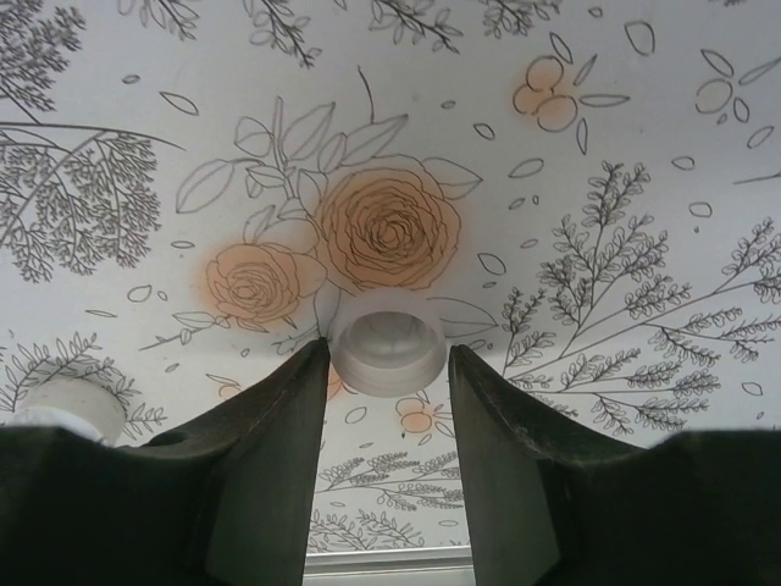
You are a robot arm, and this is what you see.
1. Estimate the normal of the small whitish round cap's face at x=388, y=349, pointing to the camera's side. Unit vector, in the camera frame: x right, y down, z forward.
(0.02, 0.20, -0.98)
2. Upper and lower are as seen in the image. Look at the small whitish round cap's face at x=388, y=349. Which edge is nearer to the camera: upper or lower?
upper
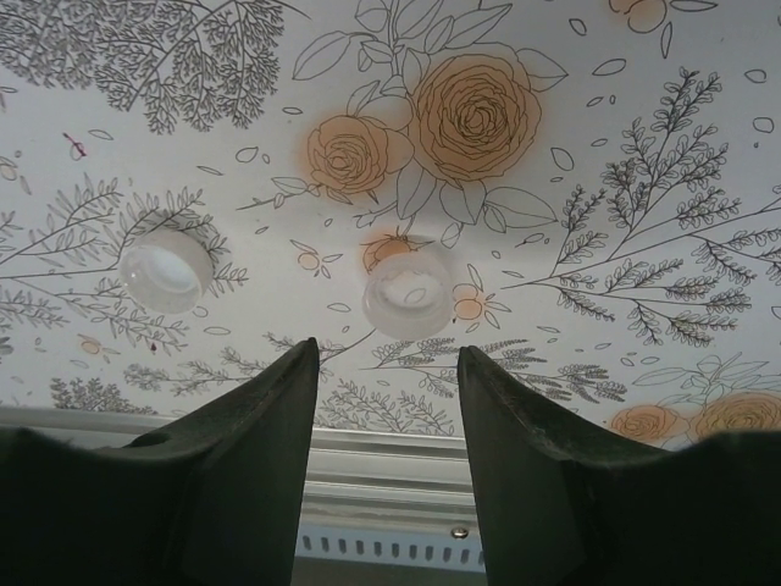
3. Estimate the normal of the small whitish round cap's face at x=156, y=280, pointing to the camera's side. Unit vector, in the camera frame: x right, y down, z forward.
(-0.11, 0.46, -0.88)
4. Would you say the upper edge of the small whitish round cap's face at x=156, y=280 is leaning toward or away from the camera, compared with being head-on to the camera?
toward
